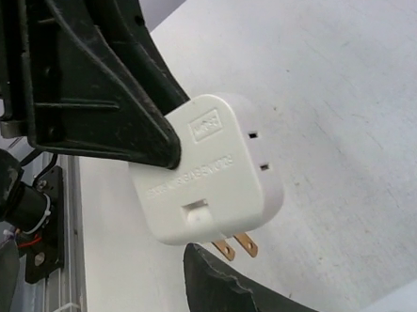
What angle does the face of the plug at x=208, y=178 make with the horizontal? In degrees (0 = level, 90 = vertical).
42°
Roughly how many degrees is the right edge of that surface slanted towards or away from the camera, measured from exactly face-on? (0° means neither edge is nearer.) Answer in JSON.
{"direction": "towards", "degrees": 35}
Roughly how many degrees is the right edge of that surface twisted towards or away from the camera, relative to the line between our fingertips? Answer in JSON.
{"direction": "towards", "degrees": 47}
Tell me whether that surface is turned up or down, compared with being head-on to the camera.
Down
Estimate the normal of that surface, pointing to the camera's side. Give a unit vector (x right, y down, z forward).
[-0.56, 0.14, -0.82]
